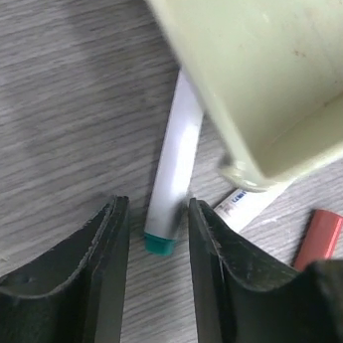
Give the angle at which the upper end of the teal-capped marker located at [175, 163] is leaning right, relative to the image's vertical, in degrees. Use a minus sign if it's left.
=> 12
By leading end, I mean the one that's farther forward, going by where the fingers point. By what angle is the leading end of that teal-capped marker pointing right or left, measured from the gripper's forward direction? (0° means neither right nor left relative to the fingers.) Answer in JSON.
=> {"direction": "right", "degrees": 15}
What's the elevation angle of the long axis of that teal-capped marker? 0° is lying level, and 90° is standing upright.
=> 1 deg
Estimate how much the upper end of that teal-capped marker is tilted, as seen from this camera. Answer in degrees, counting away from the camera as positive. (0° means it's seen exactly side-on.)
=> 3
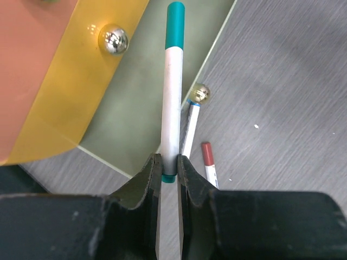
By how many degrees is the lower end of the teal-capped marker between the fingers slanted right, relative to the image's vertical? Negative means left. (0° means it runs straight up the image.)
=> -1
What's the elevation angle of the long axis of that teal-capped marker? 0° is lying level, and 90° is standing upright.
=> 1 deg
